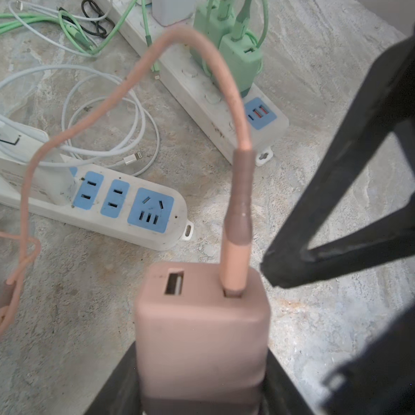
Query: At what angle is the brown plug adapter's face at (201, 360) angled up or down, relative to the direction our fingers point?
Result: Up by 11 degrees.
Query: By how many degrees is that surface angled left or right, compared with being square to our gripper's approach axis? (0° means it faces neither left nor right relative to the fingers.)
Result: Left by 2 degrees.
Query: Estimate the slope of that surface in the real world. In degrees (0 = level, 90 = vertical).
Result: 38 degrees.
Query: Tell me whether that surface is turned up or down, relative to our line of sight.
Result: Down.
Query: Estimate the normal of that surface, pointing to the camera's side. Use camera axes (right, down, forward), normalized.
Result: (0.02, 0.24, -0.97)
